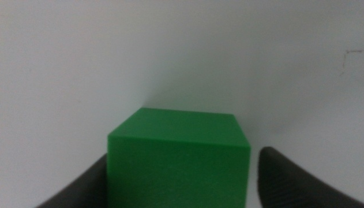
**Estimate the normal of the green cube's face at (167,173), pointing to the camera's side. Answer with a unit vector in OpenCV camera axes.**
x=-0.06, y=0.12, z=-0.99

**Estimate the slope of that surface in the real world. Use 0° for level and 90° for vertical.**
1°

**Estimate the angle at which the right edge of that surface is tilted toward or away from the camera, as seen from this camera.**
7° toward the camera

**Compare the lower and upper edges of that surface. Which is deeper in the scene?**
the lower edge

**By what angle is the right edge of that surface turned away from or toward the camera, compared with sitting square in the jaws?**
3° toward the camera

